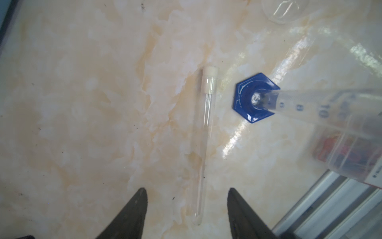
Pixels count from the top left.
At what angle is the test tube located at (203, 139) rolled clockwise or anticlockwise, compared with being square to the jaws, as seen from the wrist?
4° clockwise.

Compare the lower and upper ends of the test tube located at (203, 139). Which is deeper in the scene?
Lower.

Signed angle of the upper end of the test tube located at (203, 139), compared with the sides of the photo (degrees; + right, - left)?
5

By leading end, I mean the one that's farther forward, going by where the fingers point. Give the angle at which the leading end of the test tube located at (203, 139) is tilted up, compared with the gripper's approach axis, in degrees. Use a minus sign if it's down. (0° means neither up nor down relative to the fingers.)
75

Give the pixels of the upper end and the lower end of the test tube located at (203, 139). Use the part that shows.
(209, 66) and (195, 224)

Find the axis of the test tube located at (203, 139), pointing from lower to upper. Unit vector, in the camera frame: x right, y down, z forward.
(0.07, -0.98, -0.20)

